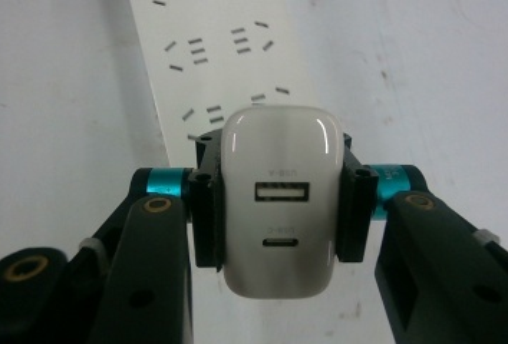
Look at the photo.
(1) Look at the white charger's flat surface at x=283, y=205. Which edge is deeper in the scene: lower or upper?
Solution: The lower edge.
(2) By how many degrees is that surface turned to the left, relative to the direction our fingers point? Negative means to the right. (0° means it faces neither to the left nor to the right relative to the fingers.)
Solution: 4
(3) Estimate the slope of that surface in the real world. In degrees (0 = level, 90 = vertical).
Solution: 21°.
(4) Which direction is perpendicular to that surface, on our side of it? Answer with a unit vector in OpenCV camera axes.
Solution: [-0.04, 0.19, -0.98]
